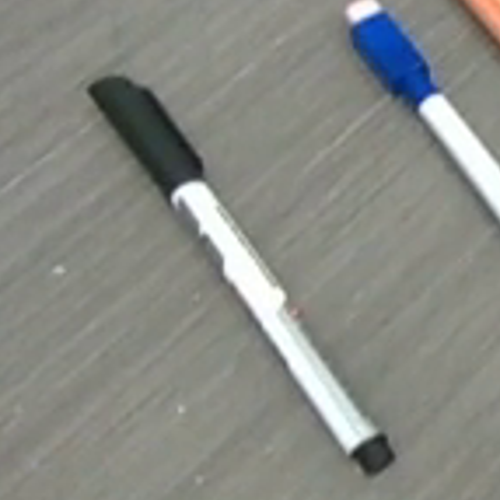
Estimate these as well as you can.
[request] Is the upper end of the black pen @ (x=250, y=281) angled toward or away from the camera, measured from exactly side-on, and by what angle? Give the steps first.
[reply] Ends: upper (x=110, y=75); lower (x=380, y=470)
Axis, lower to upper (right, down, forward): (-0.46, -0.78, 0.43)
Result: Away by 25°.
